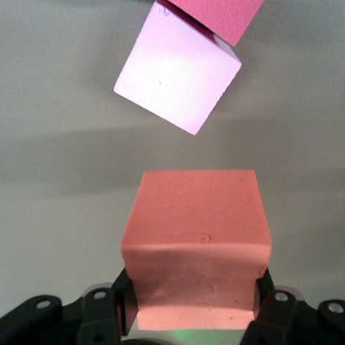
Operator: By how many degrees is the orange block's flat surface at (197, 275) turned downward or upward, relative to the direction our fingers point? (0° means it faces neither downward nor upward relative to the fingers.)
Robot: 23 degrees down
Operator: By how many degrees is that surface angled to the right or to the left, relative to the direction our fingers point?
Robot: 1 degree right
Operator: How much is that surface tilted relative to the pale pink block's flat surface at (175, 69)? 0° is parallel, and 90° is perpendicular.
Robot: 7 degrees
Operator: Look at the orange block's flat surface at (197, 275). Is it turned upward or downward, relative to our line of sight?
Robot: Down
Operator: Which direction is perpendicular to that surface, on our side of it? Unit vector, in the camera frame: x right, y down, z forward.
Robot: [-0.11, 0.48, -0.87]
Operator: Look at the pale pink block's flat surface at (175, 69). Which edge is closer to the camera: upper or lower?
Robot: Upper
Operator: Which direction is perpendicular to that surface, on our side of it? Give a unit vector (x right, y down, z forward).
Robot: [-0.02, 0.56, -0.83]
